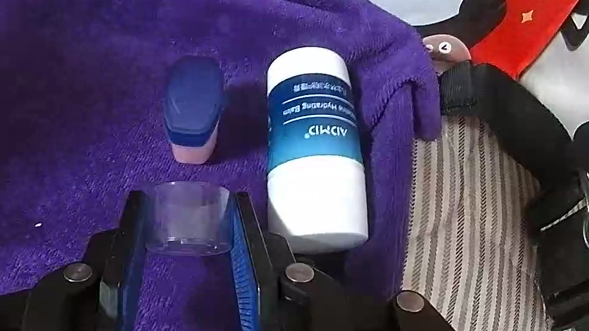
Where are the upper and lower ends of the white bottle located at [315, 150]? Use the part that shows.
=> [303, 46] and [320, 253]
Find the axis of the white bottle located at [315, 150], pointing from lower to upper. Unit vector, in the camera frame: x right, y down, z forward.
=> x=-0.05, y=-0.92, z=0.39
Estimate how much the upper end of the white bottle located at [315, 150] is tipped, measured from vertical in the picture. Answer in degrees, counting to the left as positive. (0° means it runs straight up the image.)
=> 5
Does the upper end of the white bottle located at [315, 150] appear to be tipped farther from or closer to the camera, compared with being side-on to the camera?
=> farther
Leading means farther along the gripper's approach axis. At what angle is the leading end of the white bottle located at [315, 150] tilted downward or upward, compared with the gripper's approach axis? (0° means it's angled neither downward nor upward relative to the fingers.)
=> up by 44 degrees
